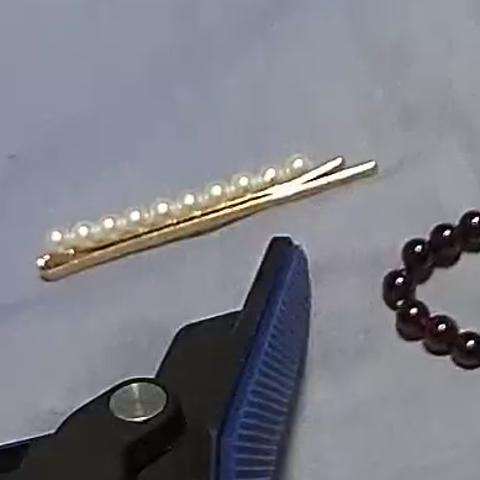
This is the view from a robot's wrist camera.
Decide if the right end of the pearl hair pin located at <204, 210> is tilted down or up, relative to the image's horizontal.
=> Up
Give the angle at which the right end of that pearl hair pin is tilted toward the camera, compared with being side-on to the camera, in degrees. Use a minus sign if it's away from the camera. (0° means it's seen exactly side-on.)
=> 5
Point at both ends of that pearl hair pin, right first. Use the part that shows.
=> <373, 155> and <35, 262>
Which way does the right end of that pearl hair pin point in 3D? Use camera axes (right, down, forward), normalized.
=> (0.95, -0.31, -0.05)
